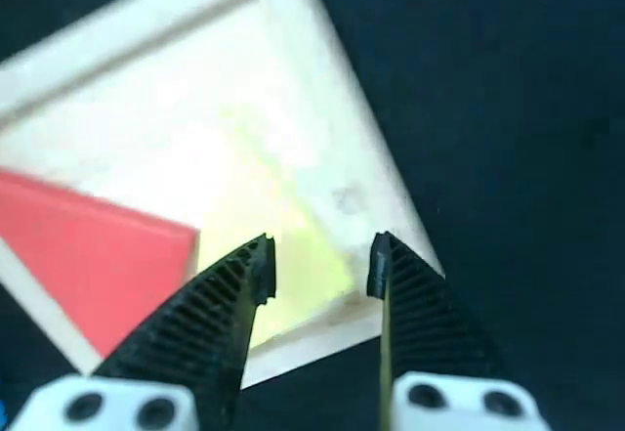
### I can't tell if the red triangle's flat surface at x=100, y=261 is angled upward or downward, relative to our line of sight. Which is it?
Down

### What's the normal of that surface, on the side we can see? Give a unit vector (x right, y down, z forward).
(0.07, 0.40, -0.91)

